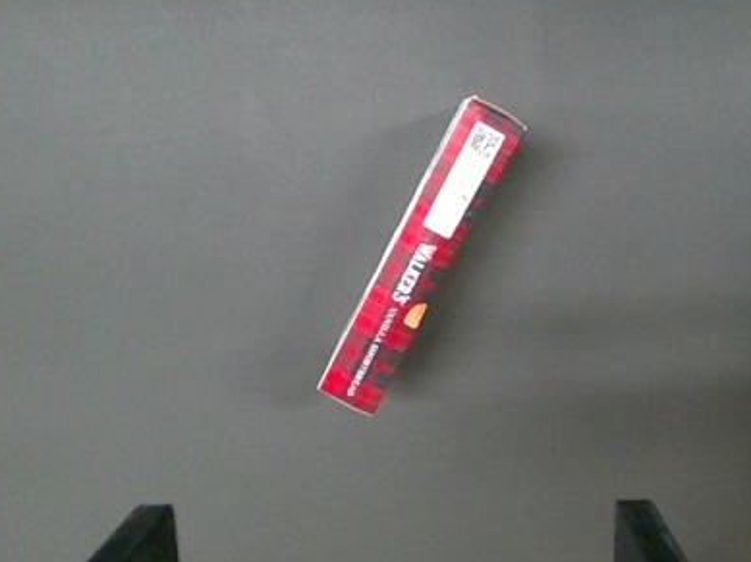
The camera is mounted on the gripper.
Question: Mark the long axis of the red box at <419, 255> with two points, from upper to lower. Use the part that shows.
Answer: <500, 110> and <339, 401>

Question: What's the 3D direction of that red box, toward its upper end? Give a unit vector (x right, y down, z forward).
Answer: [0.46, -0.85, -0.27]

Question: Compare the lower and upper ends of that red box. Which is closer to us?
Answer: upper

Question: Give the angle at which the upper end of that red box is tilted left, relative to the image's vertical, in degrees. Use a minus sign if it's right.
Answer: -29

